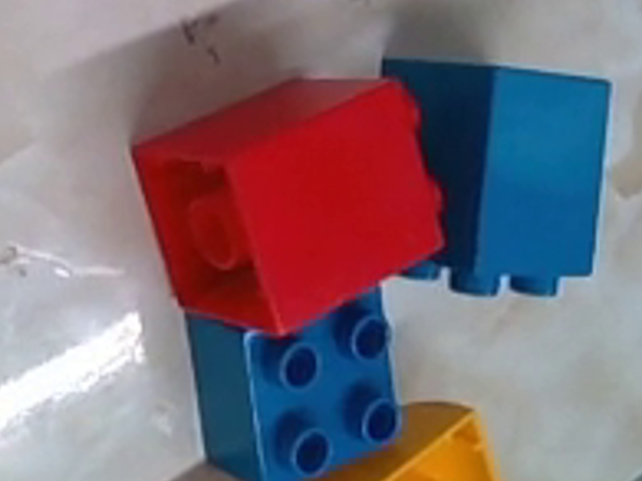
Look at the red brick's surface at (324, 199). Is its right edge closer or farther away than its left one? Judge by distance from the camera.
farther away
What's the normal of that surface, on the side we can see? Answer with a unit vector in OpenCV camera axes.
(0.60, 0.11, -0.79)
